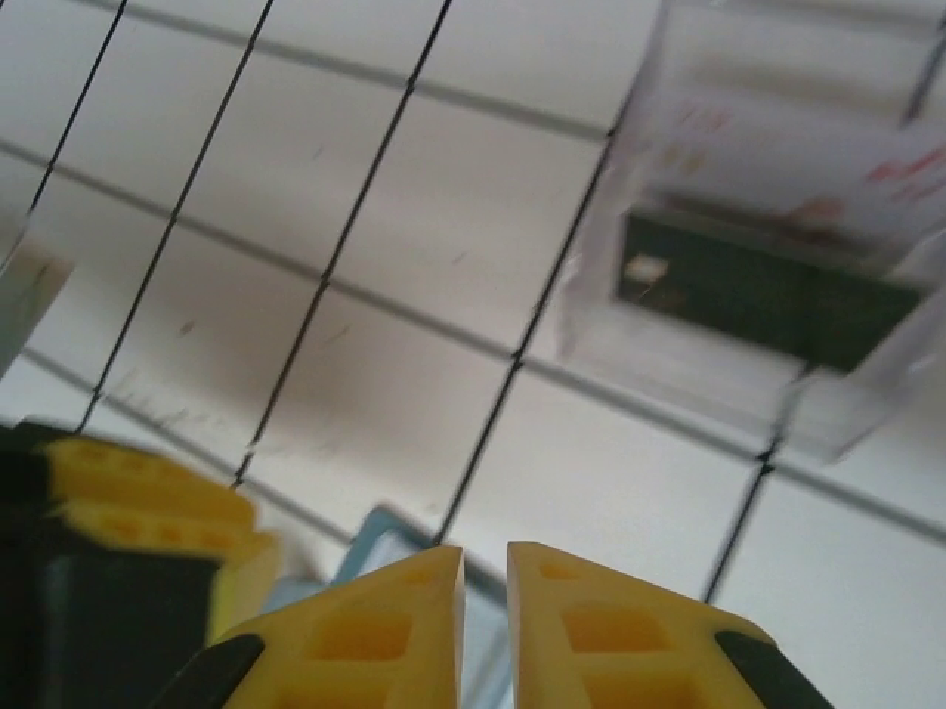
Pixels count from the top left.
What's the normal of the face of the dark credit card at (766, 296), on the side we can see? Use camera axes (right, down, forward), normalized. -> [-0.43, 0.83, -0.36]
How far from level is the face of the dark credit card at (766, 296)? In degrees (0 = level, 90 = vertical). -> 70 degrees
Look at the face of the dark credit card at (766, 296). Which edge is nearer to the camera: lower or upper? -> upper
